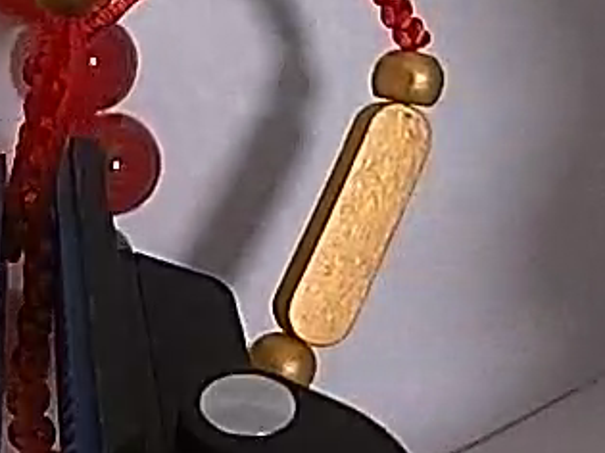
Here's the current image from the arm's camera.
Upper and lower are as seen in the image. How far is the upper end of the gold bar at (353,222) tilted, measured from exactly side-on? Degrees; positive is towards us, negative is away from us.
-3
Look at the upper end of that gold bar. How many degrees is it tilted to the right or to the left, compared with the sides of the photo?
right by 23°
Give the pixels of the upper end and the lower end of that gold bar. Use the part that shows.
(402,101) and (302,341)
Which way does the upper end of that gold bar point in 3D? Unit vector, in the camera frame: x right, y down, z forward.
[0.38, -0.92, 0.04]
